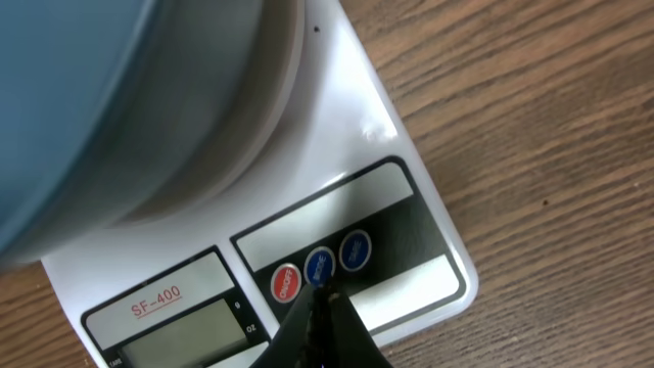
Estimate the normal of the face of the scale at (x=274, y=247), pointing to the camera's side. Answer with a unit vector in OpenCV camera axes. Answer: [-0.11, 0.11, -0.99]
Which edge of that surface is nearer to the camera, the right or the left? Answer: The right edge.
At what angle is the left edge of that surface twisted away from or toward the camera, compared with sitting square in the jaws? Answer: 6° away from the camera.
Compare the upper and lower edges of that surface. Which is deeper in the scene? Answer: The lower edge.
